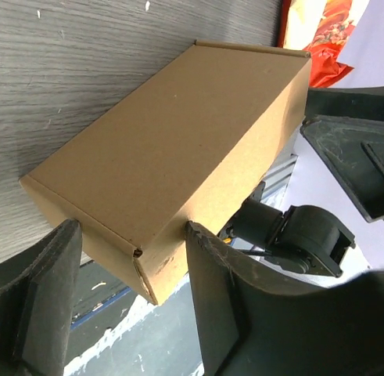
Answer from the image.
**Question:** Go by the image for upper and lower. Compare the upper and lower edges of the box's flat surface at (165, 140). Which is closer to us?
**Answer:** the lower edge

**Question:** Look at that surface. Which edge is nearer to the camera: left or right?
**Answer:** the right edge

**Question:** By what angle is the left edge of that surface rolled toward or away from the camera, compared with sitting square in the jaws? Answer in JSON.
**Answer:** {"direction": "away", "degrees": 12}

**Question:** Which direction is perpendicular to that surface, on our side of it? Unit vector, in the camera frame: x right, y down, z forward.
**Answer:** x=-0.07, y=-0.67, z=-0.74

